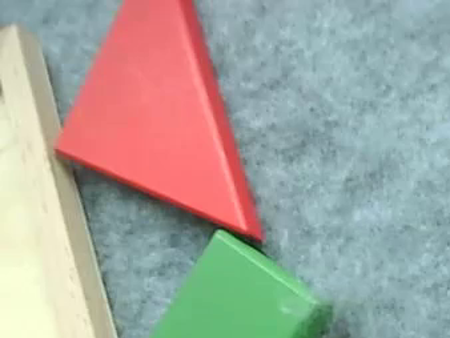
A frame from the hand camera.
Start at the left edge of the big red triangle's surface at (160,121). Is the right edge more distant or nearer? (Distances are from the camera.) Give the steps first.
Normal (right, down, forward): [-0.53, -0.36, -0.77]
Result: nearer

